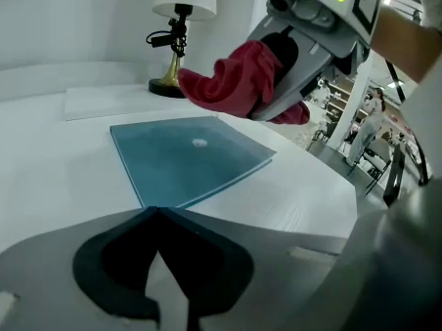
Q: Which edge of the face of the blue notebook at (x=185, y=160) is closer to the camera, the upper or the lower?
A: Lower
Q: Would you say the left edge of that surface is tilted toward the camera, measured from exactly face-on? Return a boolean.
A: True
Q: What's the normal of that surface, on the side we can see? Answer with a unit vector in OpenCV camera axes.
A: x=0.36, y=-0.74, z=-0.57
